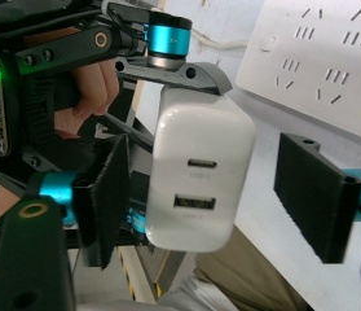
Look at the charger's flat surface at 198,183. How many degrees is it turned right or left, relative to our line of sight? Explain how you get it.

Normal (right, down, forward): [-0.07, 0.32, -0.95]
Result: Left by 1°

